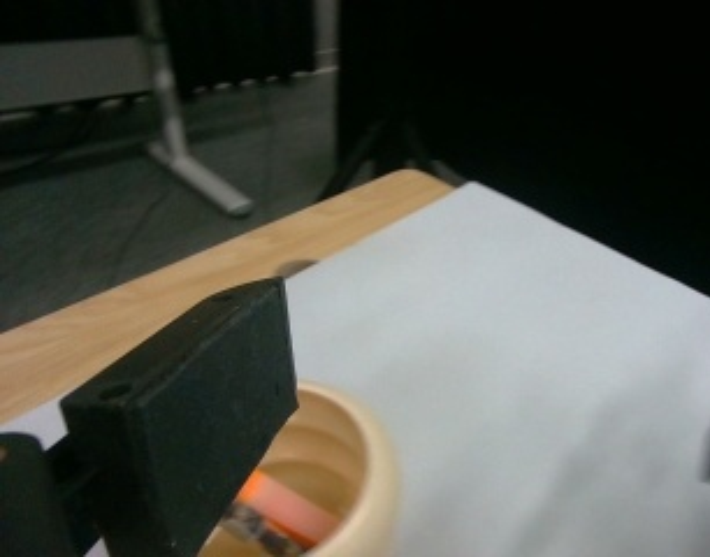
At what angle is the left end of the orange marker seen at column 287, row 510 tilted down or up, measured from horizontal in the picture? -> Up by 33 deg.
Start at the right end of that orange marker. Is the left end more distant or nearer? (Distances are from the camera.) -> More distant.
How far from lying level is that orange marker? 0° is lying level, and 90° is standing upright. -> 7 deg.
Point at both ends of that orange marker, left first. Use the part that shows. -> column 245, row 483 and column 328, row 536
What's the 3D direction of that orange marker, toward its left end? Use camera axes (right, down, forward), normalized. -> [-0.81, -0.47, 0.36]
